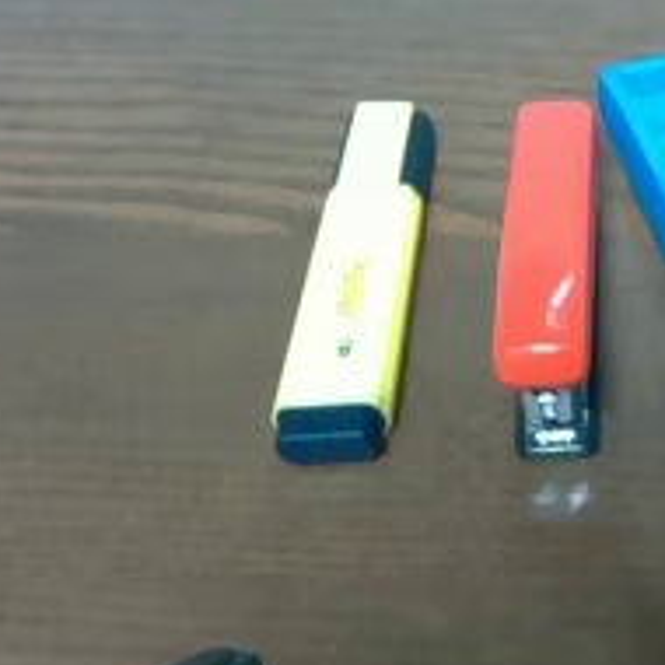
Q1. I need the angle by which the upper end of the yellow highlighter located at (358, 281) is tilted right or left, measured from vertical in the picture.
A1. 11° right

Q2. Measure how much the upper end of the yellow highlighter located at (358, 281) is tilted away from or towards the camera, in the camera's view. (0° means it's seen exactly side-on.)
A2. 44° away from the camera

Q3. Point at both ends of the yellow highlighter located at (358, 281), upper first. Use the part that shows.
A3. (393, 99) and (323, 466)

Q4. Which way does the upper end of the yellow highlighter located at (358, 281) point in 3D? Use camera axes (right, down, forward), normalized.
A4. (0.14, -0.76, 0.64)

